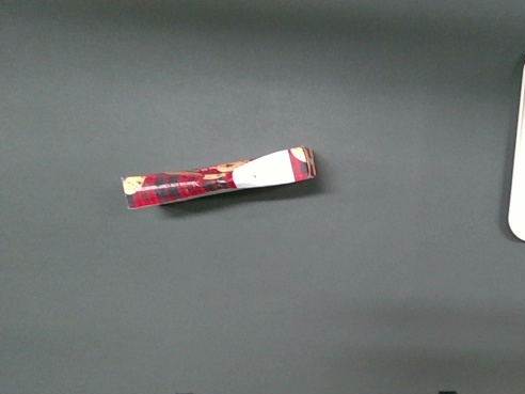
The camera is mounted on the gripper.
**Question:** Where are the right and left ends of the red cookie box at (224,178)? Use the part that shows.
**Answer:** (315,162) and (124,196)

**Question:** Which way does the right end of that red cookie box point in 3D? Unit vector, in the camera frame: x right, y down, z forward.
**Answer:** x=0.96, y=-0.18, z=-0.21

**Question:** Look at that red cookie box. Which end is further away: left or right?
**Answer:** left

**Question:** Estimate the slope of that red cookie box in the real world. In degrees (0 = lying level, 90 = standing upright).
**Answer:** 1°

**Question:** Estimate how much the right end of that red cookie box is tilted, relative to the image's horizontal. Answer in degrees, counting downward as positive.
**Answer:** -10

